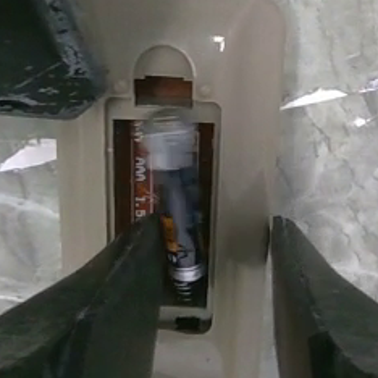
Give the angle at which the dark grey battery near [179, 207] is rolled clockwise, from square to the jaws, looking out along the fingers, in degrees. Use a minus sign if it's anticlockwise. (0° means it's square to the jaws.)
-5
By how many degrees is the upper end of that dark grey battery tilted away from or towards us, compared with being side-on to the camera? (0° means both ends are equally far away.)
towards by 26°
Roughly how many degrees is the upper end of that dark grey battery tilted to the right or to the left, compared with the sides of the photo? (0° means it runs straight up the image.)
left by 7°
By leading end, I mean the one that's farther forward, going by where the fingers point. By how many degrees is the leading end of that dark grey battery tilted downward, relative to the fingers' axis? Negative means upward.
-62
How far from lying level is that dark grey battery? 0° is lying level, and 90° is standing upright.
2°
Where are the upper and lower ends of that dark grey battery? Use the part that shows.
[167, 109] and [193, 307]
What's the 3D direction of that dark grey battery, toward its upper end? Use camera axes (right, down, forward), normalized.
[-0.11, -0.90, -0.41]
